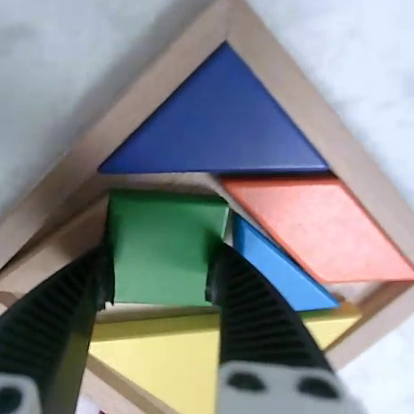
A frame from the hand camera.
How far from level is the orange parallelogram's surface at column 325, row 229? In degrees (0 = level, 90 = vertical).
5 degrees
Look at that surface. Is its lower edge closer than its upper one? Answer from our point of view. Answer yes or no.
no
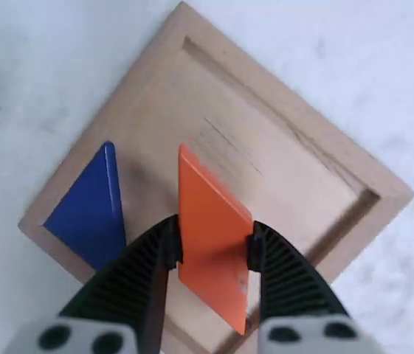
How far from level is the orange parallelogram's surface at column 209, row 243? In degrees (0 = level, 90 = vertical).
15 degrees
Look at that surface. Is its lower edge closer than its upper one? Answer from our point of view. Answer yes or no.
no
